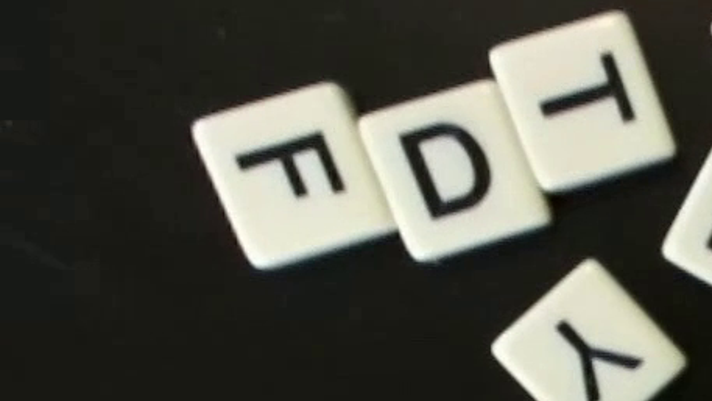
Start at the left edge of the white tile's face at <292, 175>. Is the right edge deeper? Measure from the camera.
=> No
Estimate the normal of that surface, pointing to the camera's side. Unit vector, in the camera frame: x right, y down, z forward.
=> (-0.35, -0.10, -0.93)
